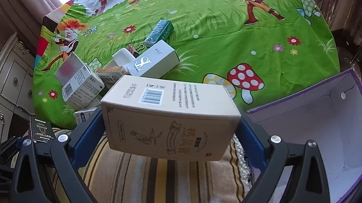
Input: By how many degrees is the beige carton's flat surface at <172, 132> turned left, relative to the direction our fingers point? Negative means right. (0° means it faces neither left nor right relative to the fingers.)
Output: 3
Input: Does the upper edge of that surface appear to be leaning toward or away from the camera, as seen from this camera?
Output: toward the camera
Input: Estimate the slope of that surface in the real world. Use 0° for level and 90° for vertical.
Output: 51°
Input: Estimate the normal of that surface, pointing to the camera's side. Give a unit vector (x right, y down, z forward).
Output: (0.02, 0.46, -0.89)
